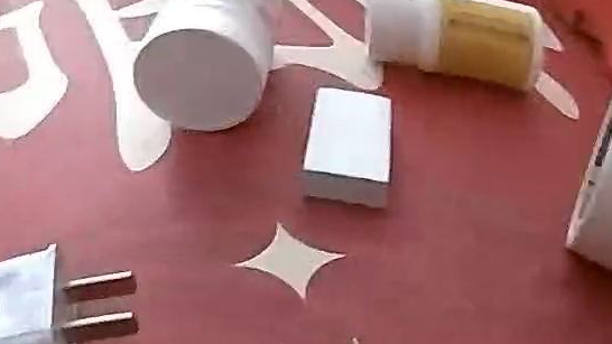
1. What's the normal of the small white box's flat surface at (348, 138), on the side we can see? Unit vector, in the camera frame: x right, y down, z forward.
(0.06, -0.80, -0.59)
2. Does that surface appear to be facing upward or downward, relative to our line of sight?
up
